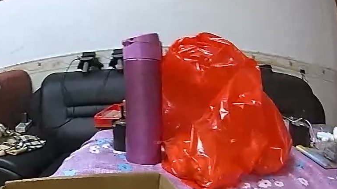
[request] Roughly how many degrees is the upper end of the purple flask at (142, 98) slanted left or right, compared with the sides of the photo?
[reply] 2 degrees left
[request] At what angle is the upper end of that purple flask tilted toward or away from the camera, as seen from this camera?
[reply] 1 degree away from the camera
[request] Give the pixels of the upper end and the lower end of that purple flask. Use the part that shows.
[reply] (138, 33) and (143, 164)
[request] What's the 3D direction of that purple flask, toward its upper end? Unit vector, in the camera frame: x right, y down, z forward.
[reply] (0.01, -1.00, 0.03)
